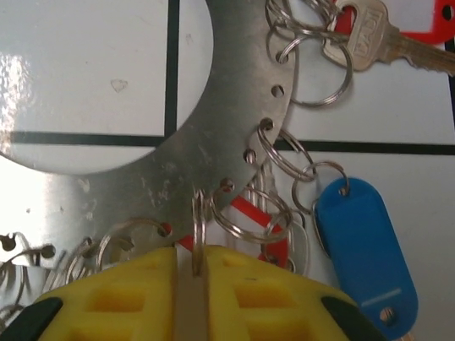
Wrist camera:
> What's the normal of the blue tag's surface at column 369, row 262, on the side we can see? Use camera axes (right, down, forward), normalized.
(0.18, -0.07, -0.98)
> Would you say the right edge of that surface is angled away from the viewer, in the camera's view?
yes
